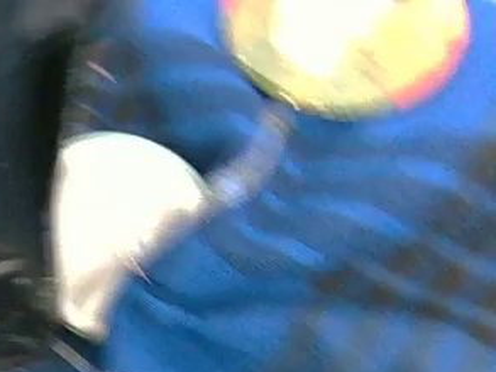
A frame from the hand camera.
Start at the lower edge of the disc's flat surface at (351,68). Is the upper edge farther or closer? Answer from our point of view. Farther
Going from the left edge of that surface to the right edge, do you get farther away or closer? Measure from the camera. Farther away
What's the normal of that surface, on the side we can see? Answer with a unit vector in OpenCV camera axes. (0.19, -0.45, -0.87)
